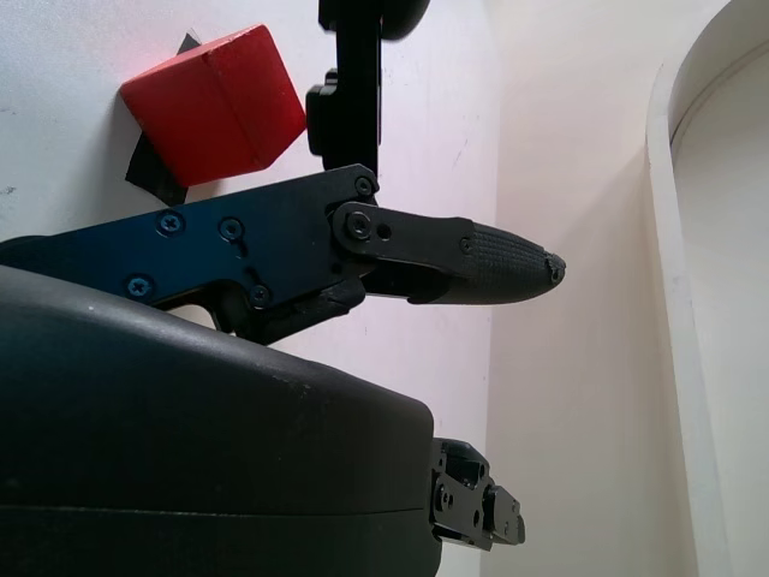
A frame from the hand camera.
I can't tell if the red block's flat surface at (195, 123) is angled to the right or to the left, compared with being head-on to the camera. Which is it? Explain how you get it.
Normal (right, down, forward): x=-0.32, y=0.67, z=-0.67
Result: Left.
